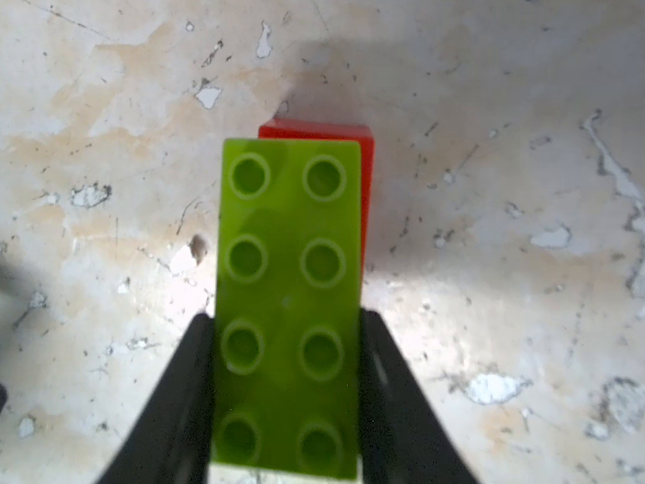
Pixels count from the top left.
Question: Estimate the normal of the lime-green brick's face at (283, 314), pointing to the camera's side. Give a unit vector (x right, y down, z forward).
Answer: [0.03, 0.16, -0.99]

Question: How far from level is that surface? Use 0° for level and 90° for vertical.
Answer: 12°

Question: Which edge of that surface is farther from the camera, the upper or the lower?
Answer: the lower edge

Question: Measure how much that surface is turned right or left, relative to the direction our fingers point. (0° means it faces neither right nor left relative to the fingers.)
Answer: left by 5°

